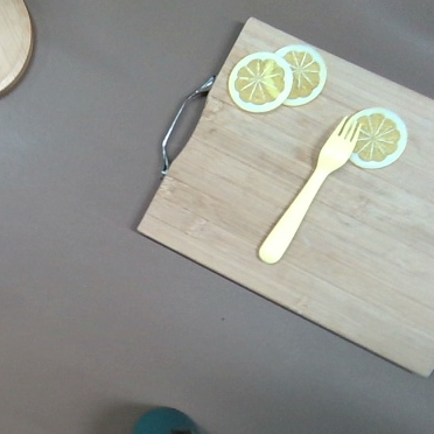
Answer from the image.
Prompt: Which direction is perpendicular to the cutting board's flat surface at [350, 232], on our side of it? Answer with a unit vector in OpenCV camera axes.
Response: [0.19, -0.05, -0.98]

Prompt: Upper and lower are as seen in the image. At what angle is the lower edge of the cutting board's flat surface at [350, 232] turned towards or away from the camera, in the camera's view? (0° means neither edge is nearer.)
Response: 0 degrees

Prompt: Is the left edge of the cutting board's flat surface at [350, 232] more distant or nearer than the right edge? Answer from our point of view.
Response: nearer

